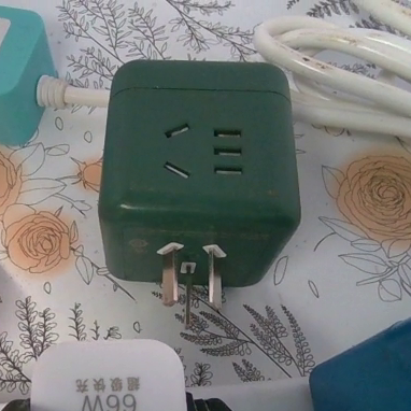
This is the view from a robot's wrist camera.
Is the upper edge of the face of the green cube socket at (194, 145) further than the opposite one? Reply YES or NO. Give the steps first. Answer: Normal (right, down, forward): [0.13, -0.48, -0.87]
Result: YES
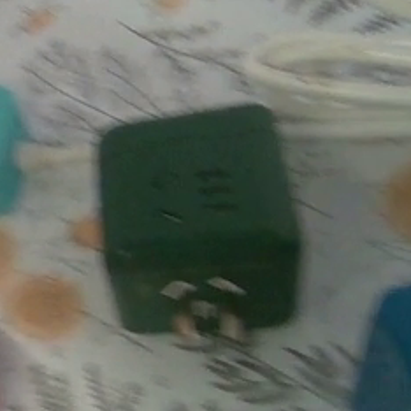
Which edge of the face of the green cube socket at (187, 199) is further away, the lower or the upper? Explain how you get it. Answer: Normal (right, down, forward): [-0.03, -0.56, -0.83]
Result: Upper.
